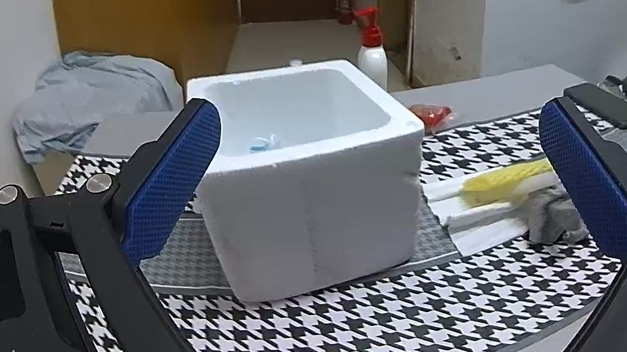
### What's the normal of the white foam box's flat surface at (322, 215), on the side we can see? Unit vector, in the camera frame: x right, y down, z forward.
(0.31, 0.56, -0.77)

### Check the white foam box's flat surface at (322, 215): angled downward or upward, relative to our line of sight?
downward

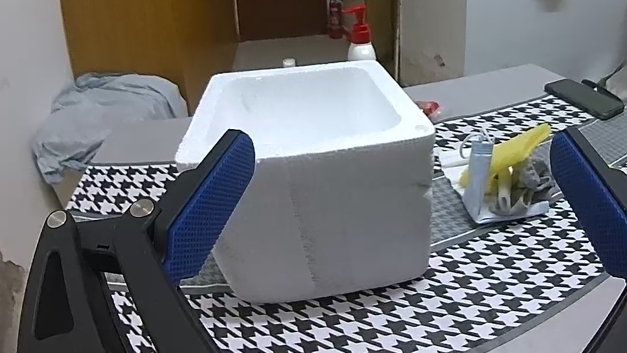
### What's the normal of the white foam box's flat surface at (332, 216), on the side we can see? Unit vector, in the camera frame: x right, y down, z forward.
(0.05, 0.58, -0.81)

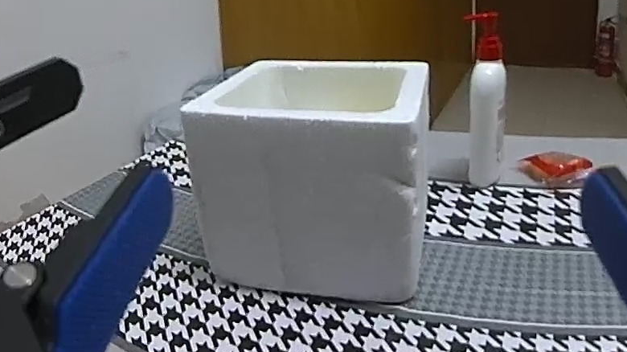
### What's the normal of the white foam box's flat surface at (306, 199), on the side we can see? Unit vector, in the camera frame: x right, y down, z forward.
(-0.26, 0.44, -0.86)

